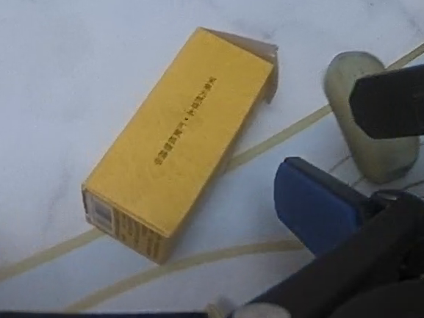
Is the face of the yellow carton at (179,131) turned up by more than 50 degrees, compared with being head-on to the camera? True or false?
false
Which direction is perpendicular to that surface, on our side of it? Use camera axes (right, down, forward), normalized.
(0.14, -0.41, -0.90)
